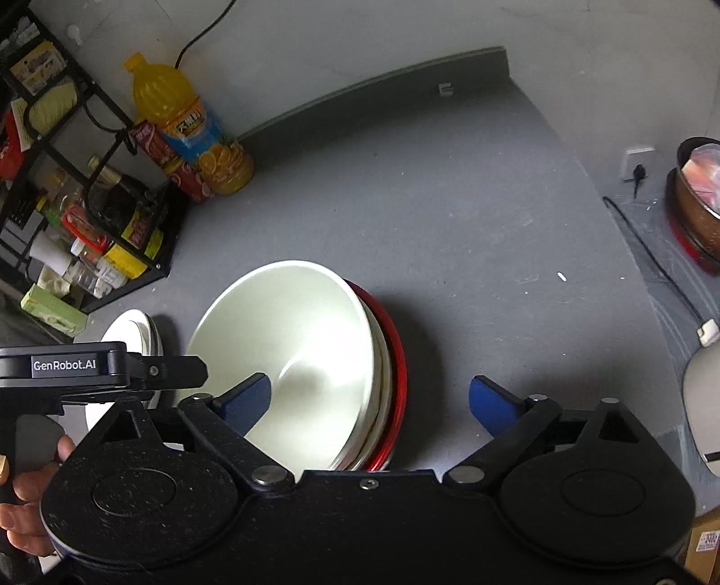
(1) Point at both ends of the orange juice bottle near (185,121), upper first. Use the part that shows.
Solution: (131,57) and (242,187)
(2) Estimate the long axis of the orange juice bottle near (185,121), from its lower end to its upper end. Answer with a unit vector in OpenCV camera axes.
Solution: [-0.42, -0.51, -0.75]
